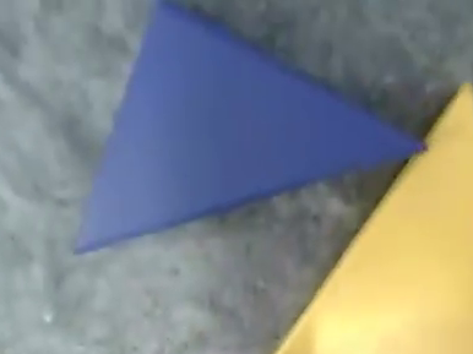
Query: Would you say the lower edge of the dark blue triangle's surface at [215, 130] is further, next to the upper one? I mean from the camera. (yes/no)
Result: yes
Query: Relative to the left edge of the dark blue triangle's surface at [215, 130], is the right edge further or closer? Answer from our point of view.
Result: closer
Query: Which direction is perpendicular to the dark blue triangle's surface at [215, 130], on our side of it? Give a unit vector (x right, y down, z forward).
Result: [-0.20, 0.25, -0.95]
